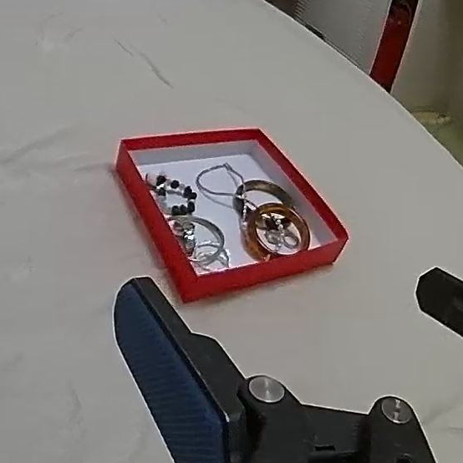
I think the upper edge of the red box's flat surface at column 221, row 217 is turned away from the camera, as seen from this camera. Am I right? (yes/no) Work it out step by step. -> Normal (right, down, forward): [0.32, -0.70, -0.63]
Result: yes
